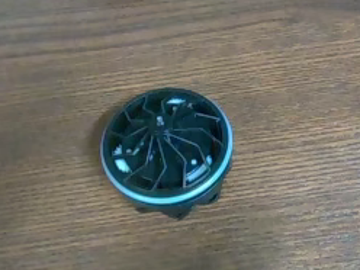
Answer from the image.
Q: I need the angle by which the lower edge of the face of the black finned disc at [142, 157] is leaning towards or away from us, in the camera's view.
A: 28° towards us
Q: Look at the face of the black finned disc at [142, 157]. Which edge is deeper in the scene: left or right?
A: the left edge
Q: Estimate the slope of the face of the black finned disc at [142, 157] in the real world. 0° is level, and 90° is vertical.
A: 2°
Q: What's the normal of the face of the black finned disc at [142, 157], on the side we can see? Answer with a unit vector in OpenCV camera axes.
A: [-0.15, -0.50, -0.85]
